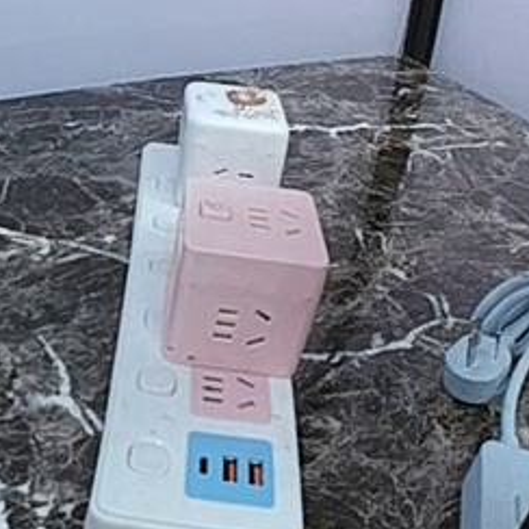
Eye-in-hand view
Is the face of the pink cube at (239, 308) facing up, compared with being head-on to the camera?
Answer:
no
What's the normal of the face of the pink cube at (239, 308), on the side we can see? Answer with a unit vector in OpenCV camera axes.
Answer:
x=0.07, y=0.56, z=-0.83
